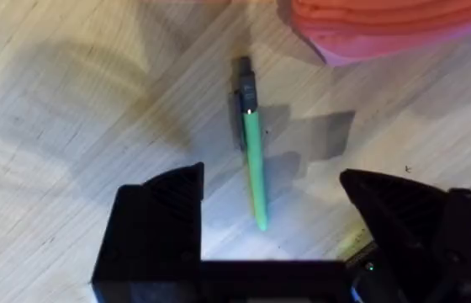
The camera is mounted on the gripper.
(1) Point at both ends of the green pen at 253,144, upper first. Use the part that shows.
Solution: 243,57 and 263,230
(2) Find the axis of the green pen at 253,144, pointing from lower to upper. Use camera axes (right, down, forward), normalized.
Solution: [-0.13, -0.80, -0.58]
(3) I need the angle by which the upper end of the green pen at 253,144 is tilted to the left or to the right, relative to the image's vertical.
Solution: left by 6°
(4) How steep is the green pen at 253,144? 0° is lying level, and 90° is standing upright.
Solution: 1°
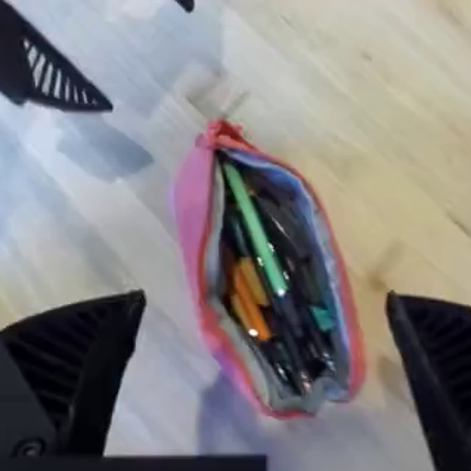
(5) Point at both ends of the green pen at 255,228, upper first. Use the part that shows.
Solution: 226,161 and 283,295
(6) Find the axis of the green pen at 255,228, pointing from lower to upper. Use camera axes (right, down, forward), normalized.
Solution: [-0.37, -0.91, 0.19]
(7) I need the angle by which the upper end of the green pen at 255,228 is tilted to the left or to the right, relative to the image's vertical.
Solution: left by 23°
